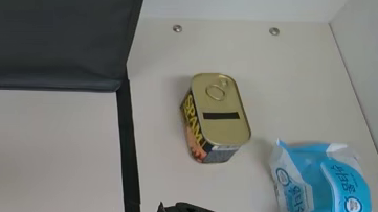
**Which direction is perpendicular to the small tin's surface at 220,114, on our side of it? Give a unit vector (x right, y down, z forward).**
[0.27, -0.59, -0.76]

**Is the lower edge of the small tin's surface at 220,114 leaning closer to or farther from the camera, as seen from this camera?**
closer to the camera

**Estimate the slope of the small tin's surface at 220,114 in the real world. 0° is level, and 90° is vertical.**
2°

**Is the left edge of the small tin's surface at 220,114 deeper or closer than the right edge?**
closer

